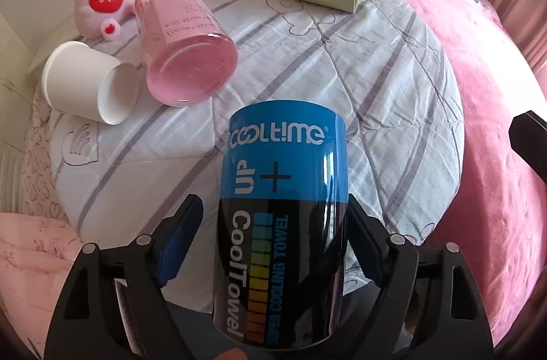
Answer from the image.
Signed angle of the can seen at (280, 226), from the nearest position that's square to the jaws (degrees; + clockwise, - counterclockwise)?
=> 8
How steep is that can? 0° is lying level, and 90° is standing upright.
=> 1 degree
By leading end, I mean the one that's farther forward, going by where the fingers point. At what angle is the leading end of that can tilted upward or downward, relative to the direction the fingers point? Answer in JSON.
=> {"direction": "up", "degrees": 53}
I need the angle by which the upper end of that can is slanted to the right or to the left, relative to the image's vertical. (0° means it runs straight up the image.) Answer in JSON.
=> {"direction": "right", "degrees": 6}
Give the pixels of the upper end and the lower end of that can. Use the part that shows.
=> (292, 100) and (264, 348)
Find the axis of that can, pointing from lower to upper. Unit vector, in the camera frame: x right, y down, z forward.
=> [0.10, -0.98, 0.18]
